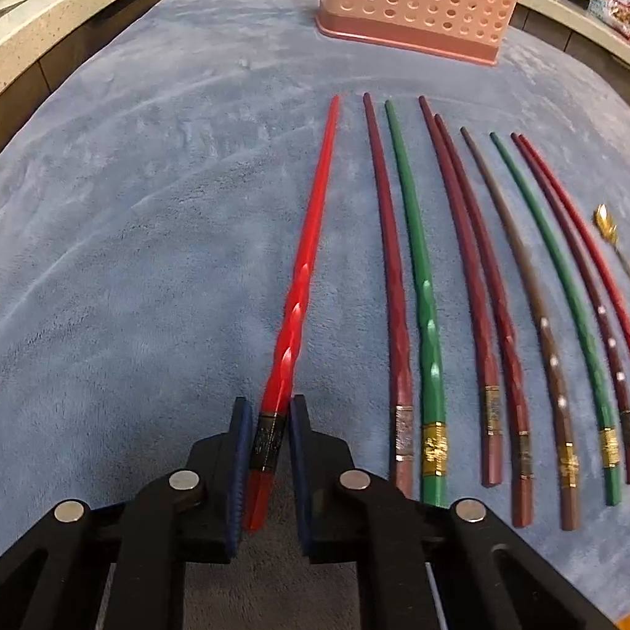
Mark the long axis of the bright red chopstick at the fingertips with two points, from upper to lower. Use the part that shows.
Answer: column 336, row 95 and column 247, row 530
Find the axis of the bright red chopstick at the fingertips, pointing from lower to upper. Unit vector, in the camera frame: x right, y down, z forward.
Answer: x=0.15, y=-0.87, z=0.47
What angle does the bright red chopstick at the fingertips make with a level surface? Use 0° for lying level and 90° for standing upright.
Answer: 2°
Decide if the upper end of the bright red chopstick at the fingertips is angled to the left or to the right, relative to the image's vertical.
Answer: To the right
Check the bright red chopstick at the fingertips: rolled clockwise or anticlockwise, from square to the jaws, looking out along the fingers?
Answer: Clockwise
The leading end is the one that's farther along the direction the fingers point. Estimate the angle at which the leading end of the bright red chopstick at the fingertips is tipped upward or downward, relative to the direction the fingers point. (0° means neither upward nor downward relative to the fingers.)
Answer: Upward by 46°
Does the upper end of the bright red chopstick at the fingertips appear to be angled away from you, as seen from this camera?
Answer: Yes
